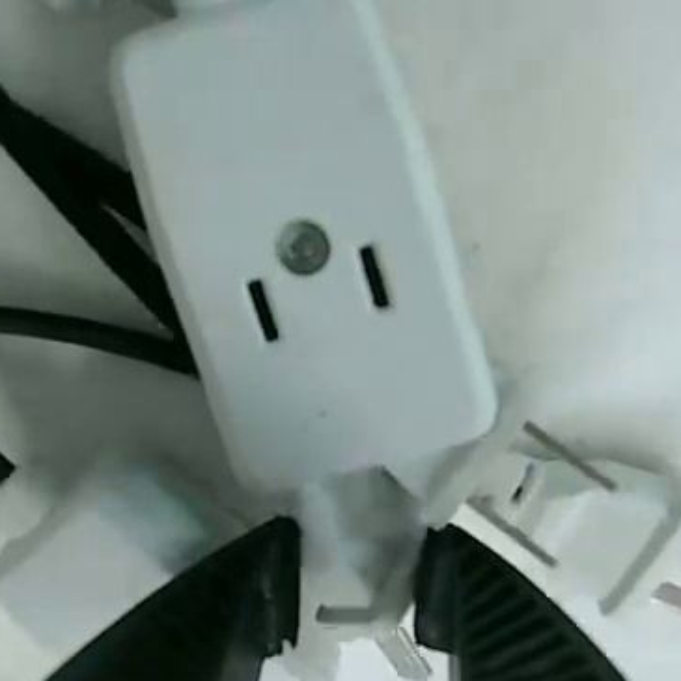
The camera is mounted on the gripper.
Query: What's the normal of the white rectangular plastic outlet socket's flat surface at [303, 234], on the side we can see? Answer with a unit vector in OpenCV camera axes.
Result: x=-0.05, y=0.29, z=-0.96
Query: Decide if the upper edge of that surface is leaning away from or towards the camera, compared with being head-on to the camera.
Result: towards
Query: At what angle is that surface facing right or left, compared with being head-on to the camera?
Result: left by 5°
